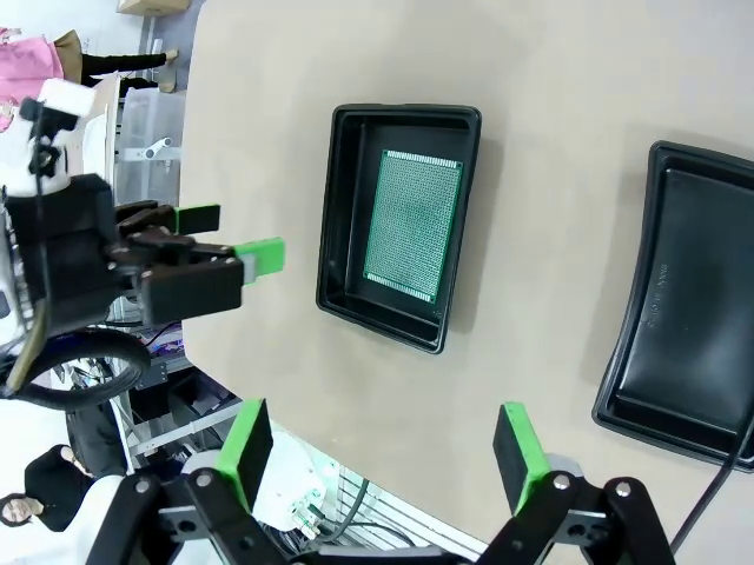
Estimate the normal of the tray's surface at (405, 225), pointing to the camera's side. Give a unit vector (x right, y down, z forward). x=-0.60, y=0.14, z=-0.79
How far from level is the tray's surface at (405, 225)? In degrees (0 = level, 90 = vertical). 1 degree
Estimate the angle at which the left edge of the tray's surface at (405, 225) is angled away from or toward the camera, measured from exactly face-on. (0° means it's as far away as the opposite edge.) away from the camera by 33 degrees
